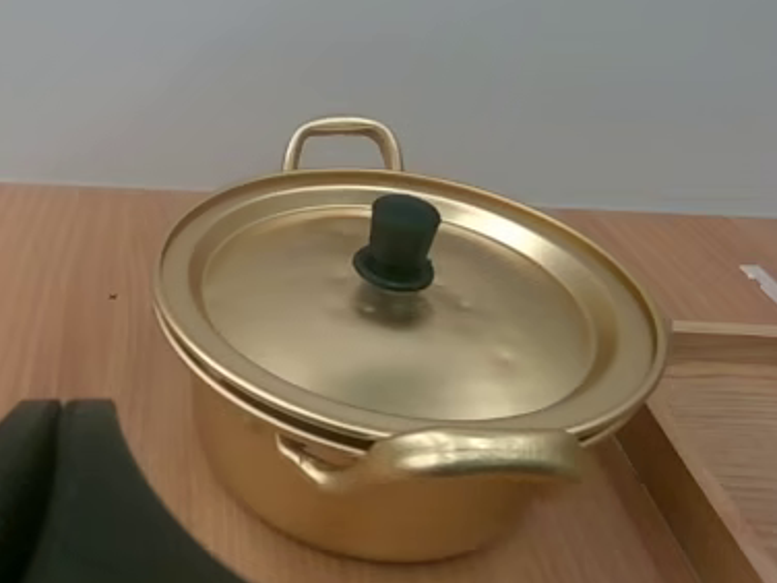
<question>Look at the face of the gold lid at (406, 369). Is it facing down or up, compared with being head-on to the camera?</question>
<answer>up</answer>
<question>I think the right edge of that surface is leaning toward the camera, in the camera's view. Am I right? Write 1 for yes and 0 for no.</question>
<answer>0</answer>
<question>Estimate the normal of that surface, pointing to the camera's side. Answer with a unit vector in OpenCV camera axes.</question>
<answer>x=0.15, y=-0.85, z=-0.51</answer>
